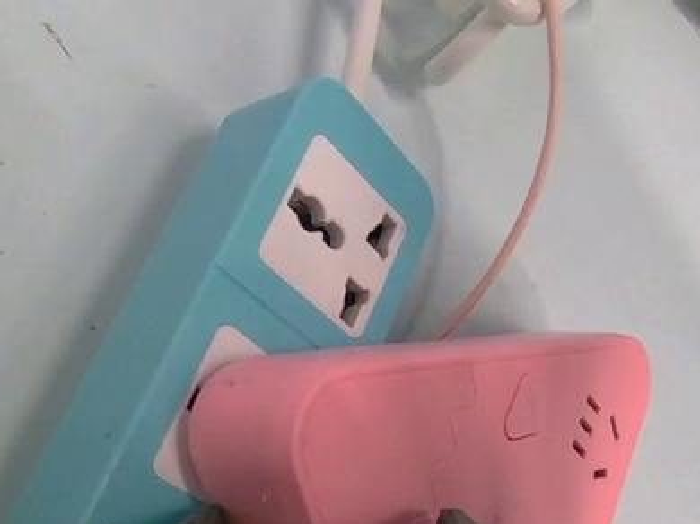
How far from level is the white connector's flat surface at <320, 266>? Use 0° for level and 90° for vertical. 20°
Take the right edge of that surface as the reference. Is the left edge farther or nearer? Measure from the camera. Nearer
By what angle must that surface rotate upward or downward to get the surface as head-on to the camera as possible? Turn it 9° down
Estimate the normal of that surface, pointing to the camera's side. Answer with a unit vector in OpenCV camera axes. x=0.67, y=-0.12, z=-0.73
